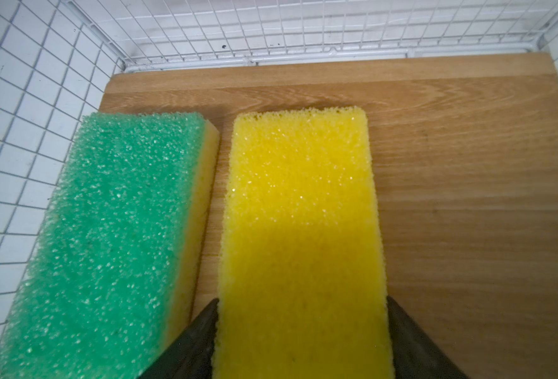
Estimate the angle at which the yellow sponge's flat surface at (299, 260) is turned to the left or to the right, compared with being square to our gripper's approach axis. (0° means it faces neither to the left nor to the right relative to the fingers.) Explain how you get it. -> Normal (right, down, forward): x=-0.16, y=-0.27, z=-0.95
Fingers: x=0.08, y=-0.46, z=0.88
Result: left by 6 degrees
